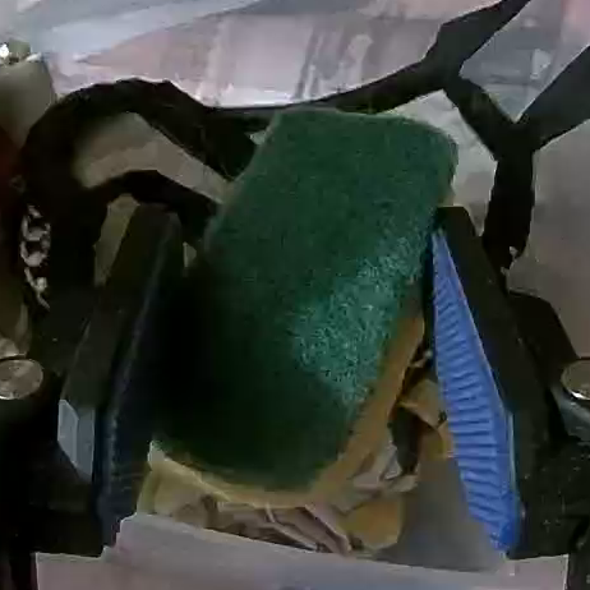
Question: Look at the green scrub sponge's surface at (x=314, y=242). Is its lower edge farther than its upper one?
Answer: Nope

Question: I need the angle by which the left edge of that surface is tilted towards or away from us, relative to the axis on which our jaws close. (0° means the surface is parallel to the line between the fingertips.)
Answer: 11 degrees away from us

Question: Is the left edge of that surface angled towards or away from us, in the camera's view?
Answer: Away from us

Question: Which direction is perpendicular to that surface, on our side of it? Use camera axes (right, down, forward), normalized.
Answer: (-0.19, -0.45, -0.87)

